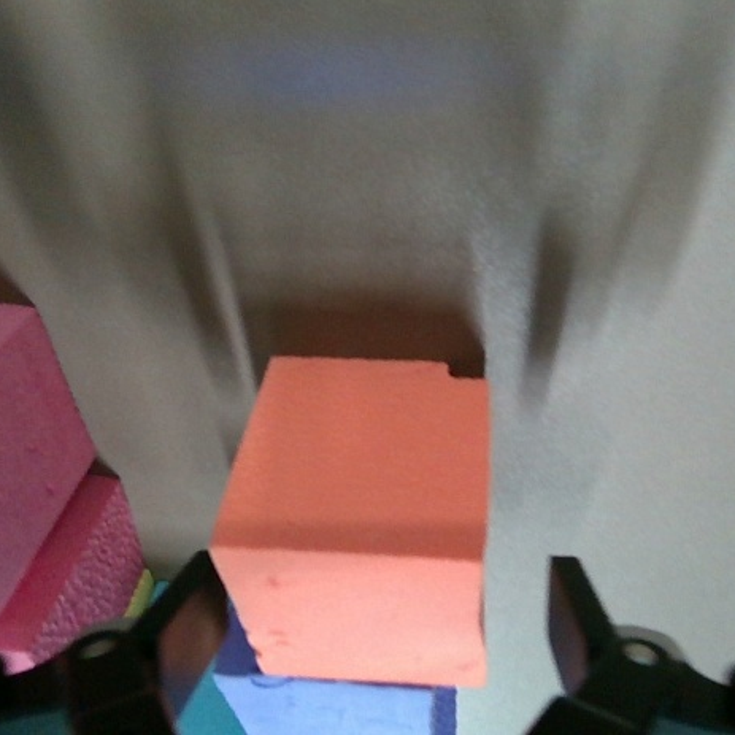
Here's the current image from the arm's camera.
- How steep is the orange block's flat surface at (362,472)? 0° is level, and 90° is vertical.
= 89°
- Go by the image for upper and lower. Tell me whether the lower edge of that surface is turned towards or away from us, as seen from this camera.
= Towards
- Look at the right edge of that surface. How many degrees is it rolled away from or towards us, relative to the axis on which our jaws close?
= 2° away
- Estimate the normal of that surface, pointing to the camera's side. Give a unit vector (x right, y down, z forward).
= [-0.04, -0.74, -0.67]
